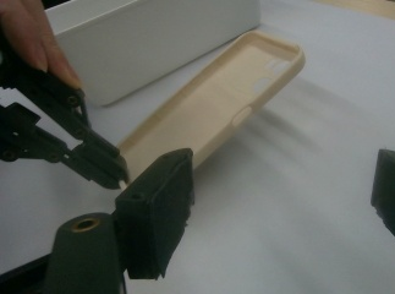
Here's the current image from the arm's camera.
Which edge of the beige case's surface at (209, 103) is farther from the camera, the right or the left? the left edge
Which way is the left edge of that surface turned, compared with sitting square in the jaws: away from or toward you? away from me
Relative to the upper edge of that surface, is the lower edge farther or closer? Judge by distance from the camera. closer
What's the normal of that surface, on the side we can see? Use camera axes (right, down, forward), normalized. x=-0.53, y=-0.53, z=-0.67
